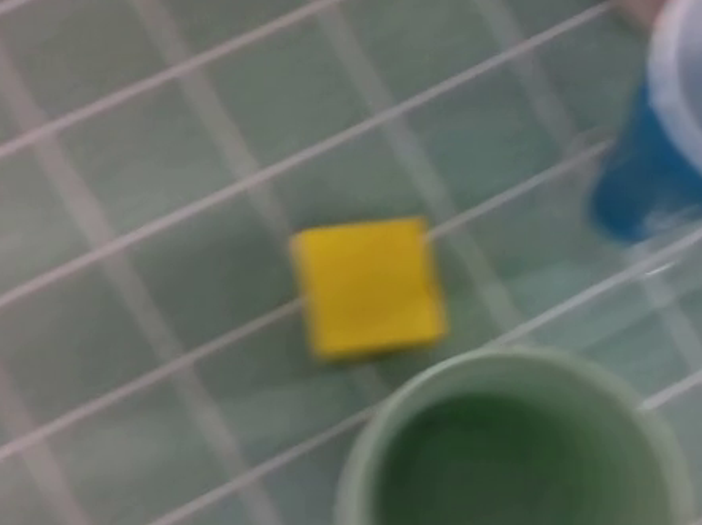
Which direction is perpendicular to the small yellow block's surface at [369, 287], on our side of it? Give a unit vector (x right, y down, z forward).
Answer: [-0.03, -0.19, -0.98]
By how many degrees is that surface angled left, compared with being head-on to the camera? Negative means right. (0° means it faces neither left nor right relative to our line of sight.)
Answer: 1
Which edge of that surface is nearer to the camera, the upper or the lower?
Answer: lower
